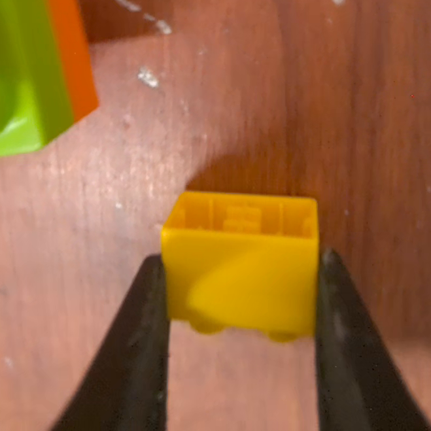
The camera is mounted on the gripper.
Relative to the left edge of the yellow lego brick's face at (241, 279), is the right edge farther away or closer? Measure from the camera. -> closer
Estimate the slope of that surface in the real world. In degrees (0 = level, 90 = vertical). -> 6 degrees
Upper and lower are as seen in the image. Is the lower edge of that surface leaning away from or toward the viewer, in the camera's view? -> away
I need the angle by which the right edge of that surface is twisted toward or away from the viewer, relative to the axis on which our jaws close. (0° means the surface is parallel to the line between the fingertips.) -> 5 degrees toward
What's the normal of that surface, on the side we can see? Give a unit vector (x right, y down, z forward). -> (-0.16, 0.57, -0.81)
